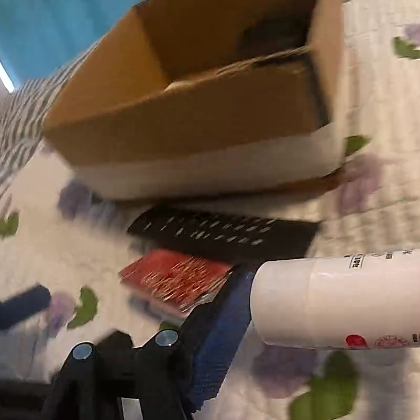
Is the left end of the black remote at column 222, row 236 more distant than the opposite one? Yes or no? yes
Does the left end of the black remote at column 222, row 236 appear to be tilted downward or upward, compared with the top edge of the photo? upward
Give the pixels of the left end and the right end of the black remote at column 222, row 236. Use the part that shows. column 128, row 220 and column 318, row 248
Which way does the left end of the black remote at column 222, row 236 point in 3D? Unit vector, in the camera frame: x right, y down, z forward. x=-0.80, y=-0.08, z=0.60
